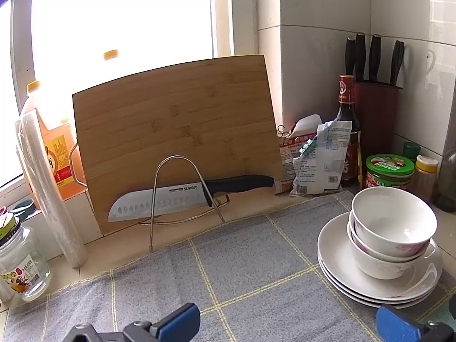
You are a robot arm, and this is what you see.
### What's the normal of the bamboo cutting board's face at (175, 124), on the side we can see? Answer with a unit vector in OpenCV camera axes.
(0.26, 0.03, -0.96)

